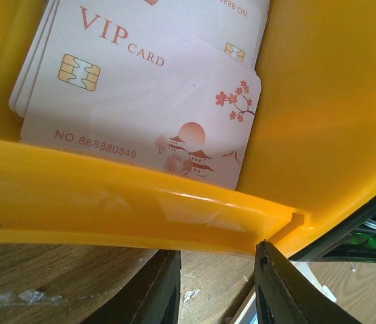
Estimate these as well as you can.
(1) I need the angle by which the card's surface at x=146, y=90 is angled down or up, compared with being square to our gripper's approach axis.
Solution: up by 23°
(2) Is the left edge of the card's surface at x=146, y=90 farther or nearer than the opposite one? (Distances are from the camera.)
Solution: nearer
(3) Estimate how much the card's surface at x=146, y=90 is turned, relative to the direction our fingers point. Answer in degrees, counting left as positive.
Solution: -33
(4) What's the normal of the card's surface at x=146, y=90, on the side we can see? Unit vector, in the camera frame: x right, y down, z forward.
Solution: (0.42, 0.02, -0.91)
